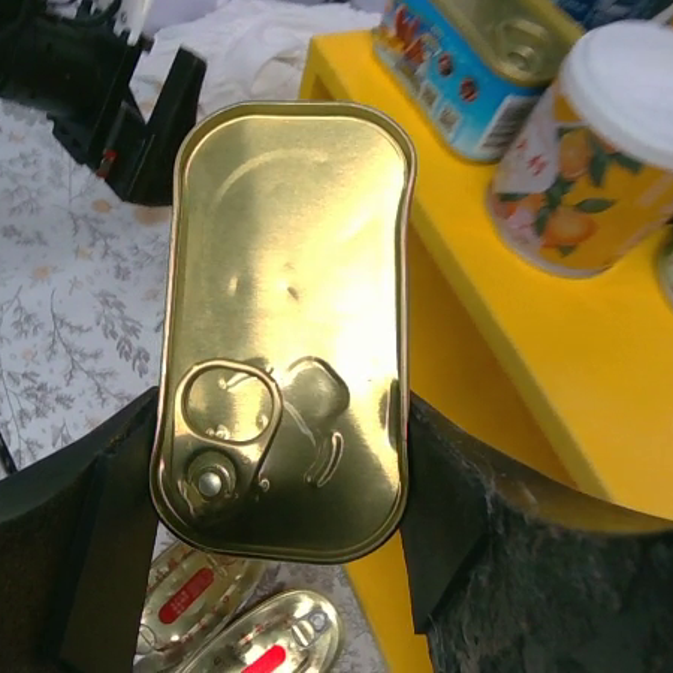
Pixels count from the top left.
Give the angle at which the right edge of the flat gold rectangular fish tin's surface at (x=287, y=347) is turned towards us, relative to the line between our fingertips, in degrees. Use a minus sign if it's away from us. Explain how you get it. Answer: Normal (right, down, forward): [0.04, -0.20, -0.98]
Line between the fingertips: [1.00, 0.00, 0.08]
Result: 3
